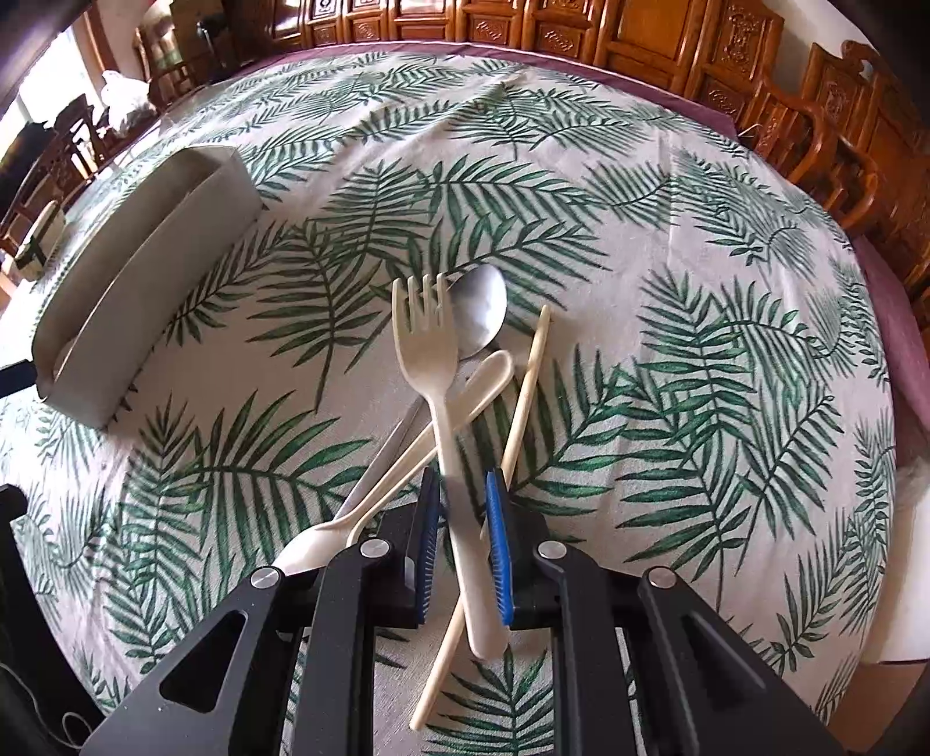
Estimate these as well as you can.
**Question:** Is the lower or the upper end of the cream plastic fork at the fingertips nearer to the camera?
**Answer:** lower

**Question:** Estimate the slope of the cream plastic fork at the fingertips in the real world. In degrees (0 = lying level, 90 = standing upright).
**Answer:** 2°

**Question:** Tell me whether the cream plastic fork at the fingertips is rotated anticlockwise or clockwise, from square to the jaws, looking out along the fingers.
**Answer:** anticlockwise

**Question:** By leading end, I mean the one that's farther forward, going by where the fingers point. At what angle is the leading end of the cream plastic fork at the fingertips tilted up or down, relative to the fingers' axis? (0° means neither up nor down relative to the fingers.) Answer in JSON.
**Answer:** {"direction": "up", "degrees": 56}

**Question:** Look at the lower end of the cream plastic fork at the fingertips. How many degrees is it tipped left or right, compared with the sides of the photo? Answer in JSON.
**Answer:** {"direction": "right", "degrees": 11}

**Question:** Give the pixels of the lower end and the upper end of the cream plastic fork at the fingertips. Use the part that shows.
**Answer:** x=492, y=658 and x=415, y=276

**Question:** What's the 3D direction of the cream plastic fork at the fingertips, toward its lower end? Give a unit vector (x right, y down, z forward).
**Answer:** (0.20, 0.91, -0.36)

